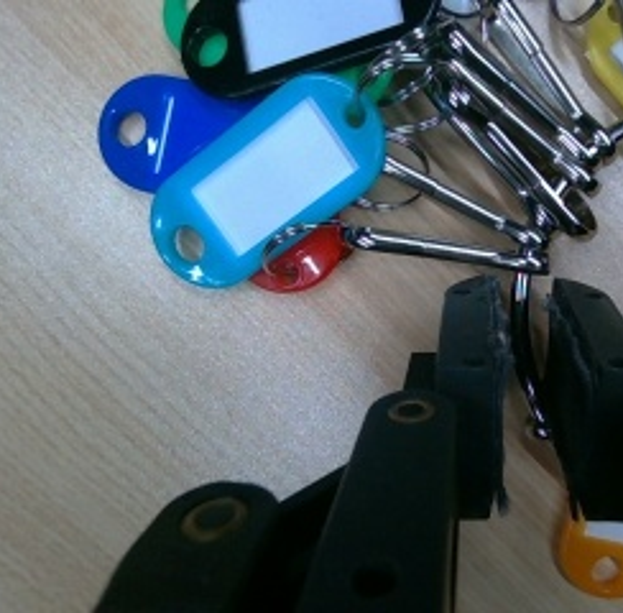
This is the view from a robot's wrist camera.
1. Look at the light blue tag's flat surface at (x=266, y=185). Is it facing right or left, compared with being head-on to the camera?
Left
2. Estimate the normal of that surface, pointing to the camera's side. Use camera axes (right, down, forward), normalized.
[-0.39, 0.19, -0.90]
